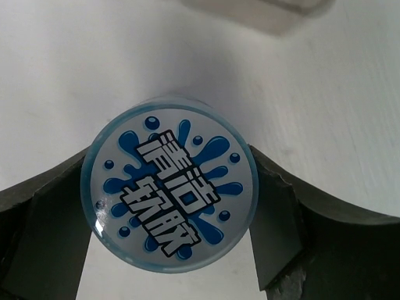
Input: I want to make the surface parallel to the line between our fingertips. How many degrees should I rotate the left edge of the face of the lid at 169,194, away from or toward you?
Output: turn it away from me by 4°
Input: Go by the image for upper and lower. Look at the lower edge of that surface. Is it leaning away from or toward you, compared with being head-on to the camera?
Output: away
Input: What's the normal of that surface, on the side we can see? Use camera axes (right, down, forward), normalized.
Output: (0.12, 0.13, -0.98)
